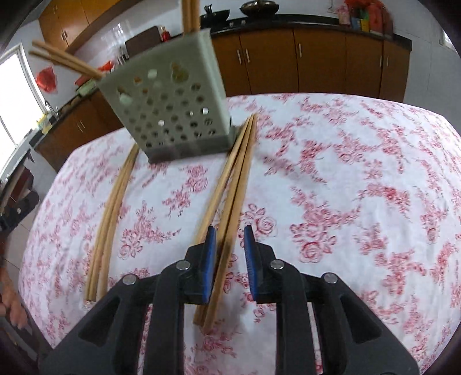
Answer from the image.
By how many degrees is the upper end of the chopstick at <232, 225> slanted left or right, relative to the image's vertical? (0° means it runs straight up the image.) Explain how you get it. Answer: Ends: upper <256, 114>; lower <206, 334>
Result: right by 13°
